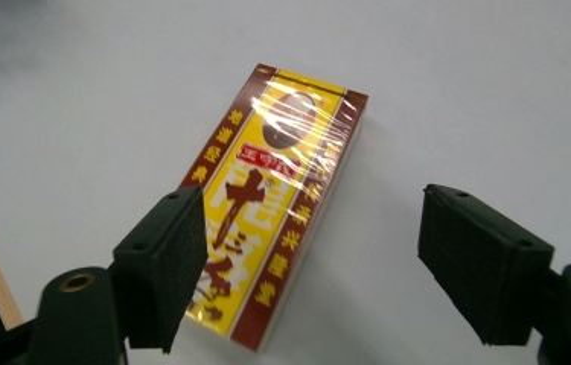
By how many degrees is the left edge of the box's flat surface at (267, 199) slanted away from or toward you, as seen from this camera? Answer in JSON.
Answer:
{"direction": "away", "degrees": 6}
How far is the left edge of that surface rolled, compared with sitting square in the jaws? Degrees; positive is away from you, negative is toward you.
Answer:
3
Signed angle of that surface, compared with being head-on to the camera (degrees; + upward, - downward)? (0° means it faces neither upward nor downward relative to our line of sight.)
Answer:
24
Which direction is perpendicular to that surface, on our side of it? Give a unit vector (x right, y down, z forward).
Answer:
x=-0.04, y=-0.45, z=-0.89
